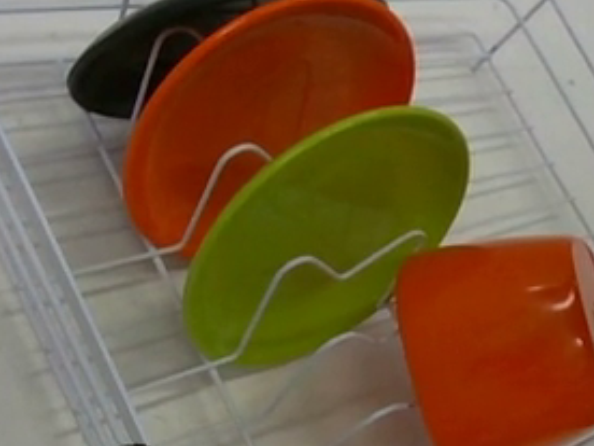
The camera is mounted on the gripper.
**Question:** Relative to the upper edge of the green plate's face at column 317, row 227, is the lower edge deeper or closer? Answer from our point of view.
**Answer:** Deeper

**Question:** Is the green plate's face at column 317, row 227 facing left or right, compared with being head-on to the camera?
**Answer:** Right

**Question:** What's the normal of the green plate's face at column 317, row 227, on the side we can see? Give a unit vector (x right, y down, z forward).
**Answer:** (0.55, 0.62, -0.56)

